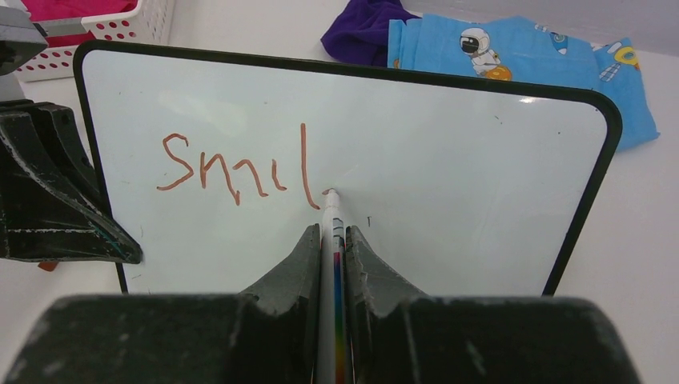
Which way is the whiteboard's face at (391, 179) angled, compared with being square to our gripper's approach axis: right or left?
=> left
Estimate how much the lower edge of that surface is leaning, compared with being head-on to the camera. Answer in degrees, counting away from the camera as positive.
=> 16
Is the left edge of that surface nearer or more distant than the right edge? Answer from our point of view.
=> more distant
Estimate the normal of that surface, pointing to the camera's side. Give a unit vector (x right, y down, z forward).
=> (-0.31, 0.31, -0.90)
